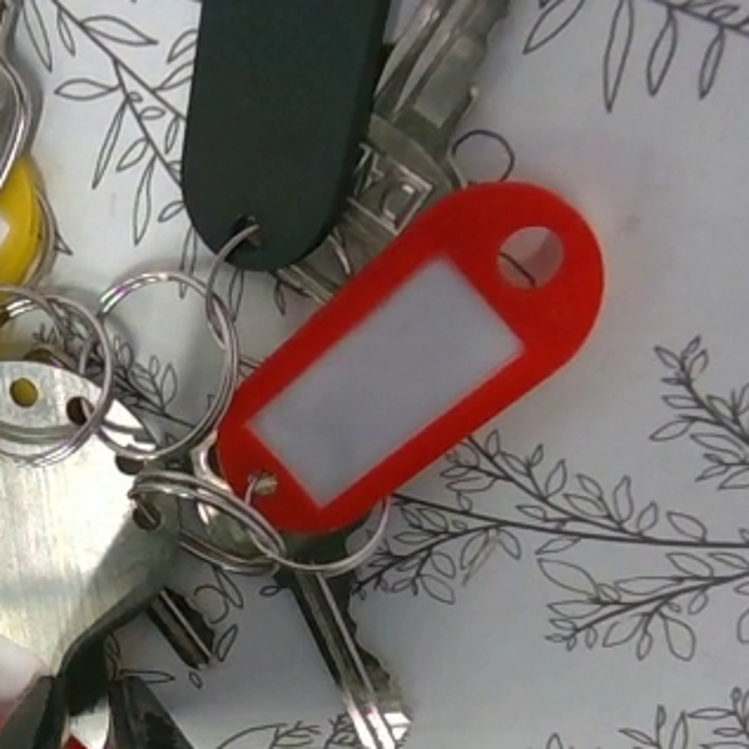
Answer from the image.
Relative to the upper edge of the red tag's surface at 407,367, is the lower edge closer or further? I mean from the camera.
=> further
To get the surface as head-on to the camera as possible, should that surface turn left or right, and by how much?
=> turn it right by 9 degrees
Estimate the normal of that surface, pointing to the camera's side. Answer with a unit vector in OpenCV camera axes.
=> x=-0.18, y=0.24, z=-0.95
